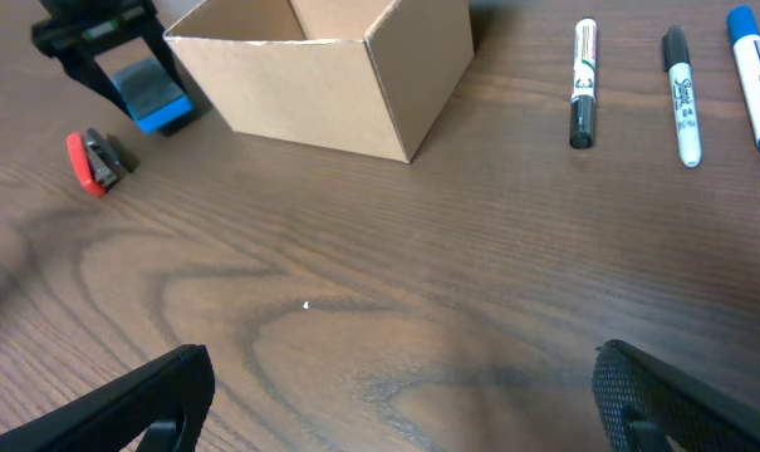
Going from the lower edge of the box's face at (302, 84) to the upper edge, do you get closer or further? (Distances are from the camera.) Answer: closer
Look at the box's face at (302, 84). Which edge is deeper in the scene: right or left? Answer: the left edge
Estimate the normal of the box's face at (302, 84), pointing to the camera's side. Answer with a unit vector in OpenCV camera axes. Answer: x=-0.46, y=0.81, z=-0.36
